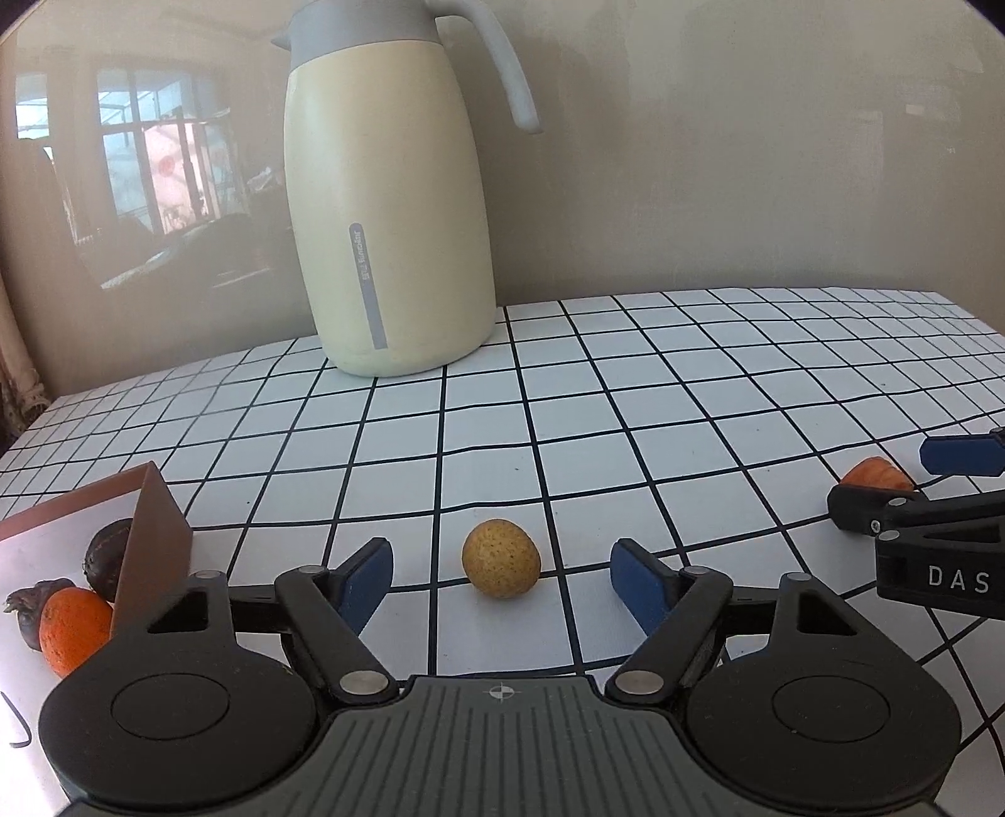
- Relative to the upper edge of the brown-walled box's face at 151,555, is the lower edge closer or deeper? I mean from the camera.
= closer
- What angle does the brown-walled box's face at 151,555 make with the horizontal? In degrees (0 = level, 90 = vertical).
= 86°
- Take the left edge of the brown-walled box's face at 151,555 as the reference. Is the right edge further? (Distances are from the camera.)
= yes
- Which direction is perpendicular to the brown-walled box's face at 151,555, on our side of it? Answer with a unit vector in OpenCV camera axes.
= x=0.92, y=-0.24, z=0.32
